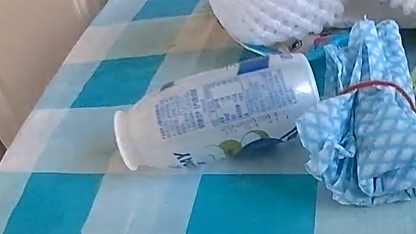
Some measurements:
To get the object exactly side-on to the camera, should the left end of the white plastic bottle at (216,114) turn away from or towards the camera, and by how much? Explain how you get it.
Ends: left (117,148); right (317,84)
Axis, right to left (right, down, forward): x=-0.95, y=0.30, z=0.12
Result: Turn it towards the camera by 6°

